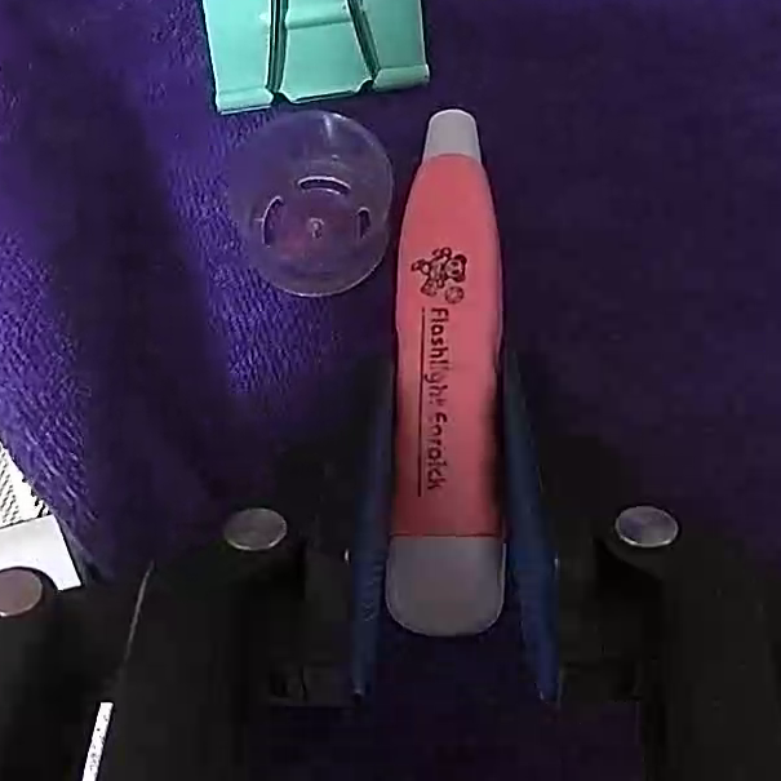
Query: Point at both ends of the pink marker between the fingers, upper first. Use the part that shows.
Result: (447, 110) and (442, 635)
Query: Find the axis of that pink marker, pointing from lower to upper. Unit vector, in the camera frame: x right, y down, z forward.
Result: (0.03, -0.97, 0.25)
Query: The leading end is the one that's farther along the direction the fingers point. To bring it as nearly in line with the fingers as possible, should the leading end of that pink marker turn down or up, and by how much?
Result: Turn it 45 deg down.
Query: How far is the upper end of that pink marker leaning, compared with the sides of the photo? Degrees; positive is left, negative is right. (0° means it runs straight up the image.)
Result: -1
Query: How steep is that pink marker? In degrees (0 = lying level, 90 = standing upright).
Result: 3 deg.
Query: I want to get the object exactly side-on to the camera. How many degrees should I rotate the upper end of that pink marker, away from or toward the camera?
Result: Turn it 18 deg toward the camera.
